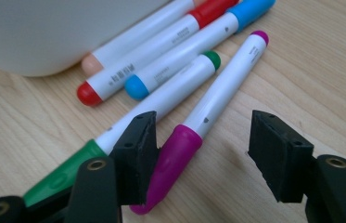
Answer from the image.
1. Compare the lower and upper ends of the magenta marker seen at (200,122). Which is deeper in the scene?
upper
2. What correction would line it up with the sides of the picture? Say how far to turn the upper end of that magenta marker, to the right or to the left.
turn it left by 35 degrees
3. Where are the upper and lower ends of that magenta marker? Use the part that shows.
(263,31) and (136,213)
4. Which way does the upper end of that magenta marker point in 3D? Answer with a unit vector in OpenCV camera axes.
(0.59, -0.75, 0.30)
